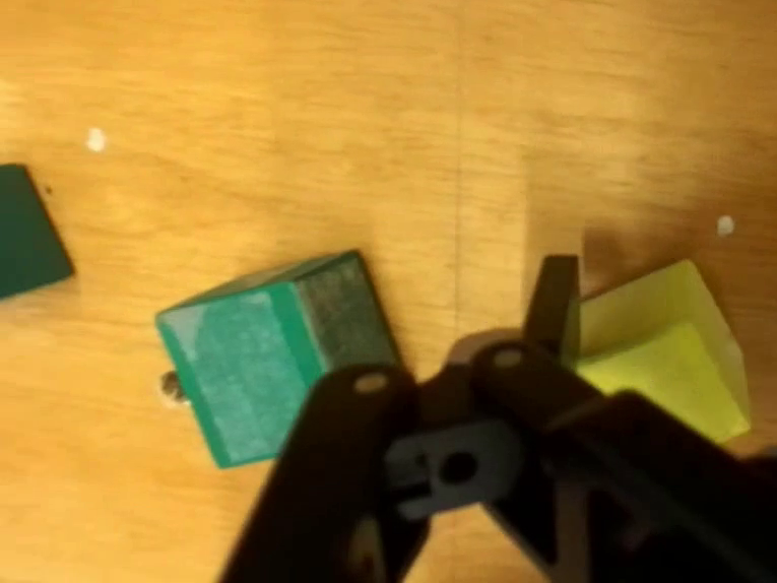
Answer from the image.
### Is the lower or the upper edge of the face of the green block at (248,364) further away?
the lower edge

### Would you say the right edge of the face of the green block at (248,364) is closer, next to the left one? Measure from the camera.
yep

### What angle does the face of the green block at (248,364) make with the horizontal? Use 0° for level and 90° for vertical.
1 degree

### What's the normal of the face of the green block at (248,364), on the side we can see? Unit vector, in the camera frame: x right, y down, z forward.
(-0.44, 0.29, -0.85)

